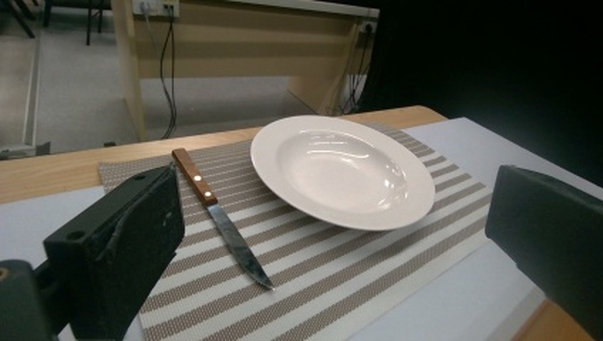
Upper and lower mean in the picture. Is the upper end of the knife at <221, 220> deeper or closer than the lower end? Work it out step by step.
Ends: upper <176, 148>; lower <268, 292>
Axis, lower to upper (right, down, forward): [-0.58, -0.58, 0.57]
Result: Deeper.
